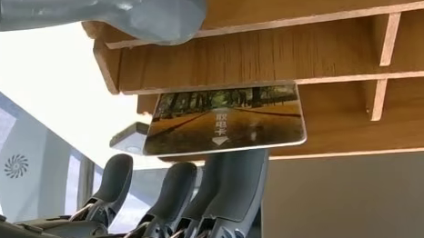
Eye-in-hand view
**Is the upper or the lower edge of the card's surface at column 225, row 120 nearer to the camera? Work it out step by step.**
Normal (right, down, forward): x=-0.18, y=-0.79, z=-0.58
Result: the lower edge

